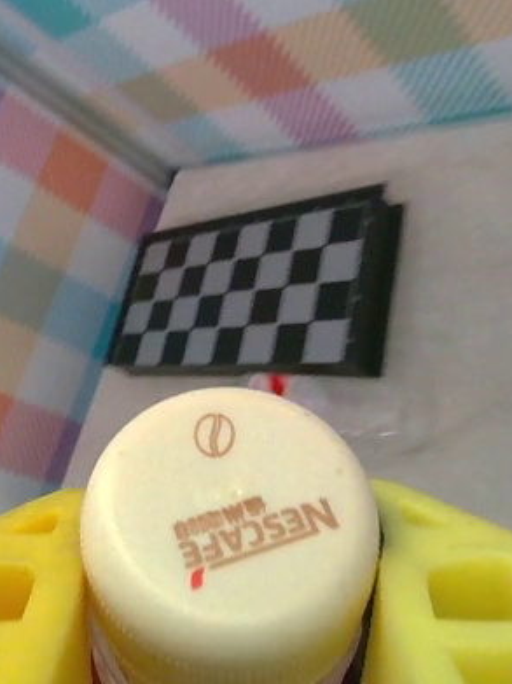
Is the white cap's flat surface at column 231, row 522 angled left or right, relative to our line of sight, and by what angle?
Right by 1°
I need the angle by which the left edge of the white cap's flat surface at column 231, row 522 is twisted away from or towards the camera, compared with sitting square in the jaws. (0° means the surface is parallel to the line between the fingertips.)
0°
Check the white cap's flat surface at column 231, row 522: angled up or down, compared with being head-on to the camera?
Up
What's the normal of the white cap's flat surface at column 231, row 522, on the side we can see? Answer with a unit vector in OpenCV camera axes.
[0.03, -0.70, -0.71]
